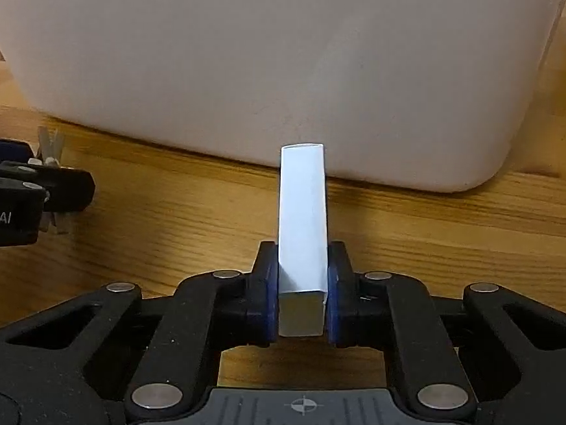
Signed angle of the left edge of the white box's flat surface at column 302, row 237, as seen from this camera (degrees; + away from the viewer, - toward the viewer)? 2
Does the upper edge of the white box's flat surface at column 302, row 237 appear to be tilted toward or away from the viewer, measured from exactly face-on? away from the viewer
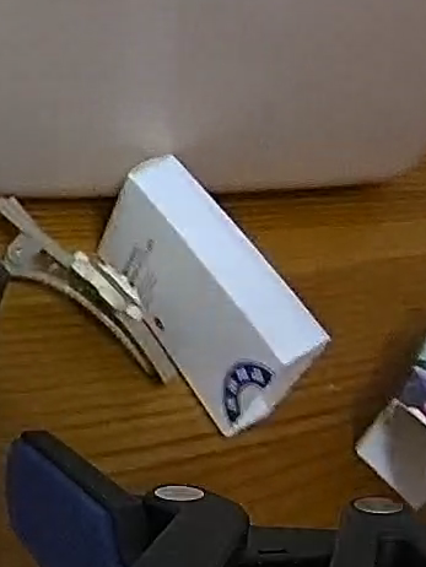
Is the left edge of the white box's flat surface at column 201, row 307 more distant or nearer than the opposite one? more distant
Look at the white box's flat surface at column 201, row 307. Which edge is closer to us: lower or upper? the upper edge
